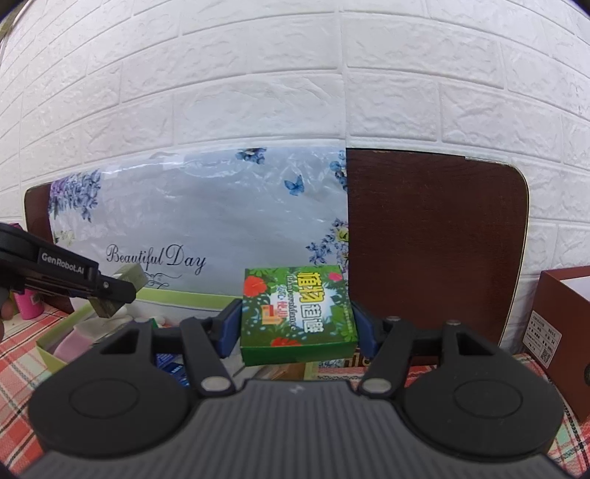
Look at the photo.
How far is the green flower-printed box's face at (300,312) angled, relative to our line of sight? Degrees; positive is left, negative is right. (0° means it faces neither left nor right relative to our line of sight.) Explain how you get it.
Normal (right, down, forward): x=-0.03, y=-0.73, z=-0.68
Result: 1
